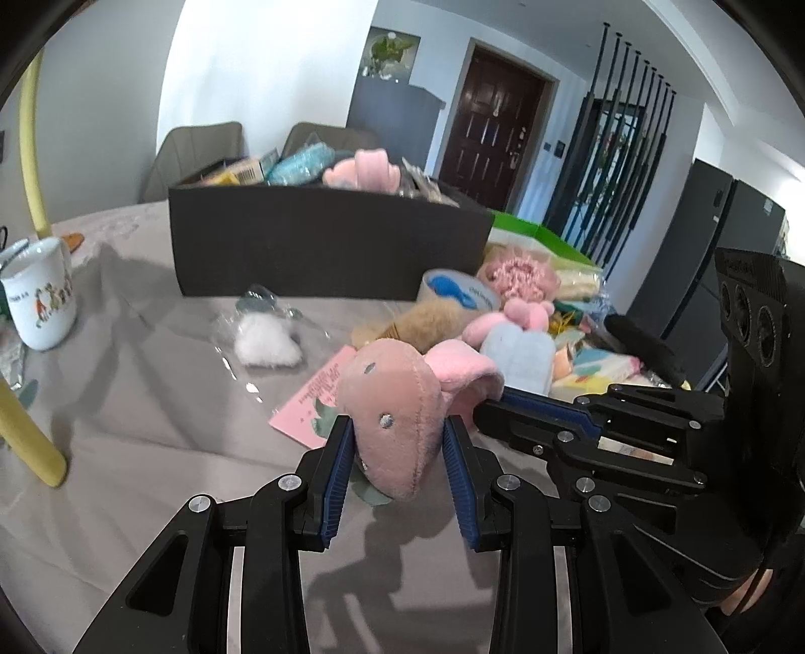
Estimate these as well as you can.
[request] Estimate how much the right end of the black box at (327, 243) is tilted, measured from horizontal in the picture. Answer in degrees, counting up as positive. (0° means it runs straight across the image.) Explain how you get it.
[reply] Ends: right (489, 254); left (165, 252)
Result: 0
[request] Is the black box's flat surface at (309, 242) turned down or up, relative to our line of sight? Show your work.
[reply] Normal (right, down, forward): x=0.26, y=0.62, z=-0.74
Result: Down.
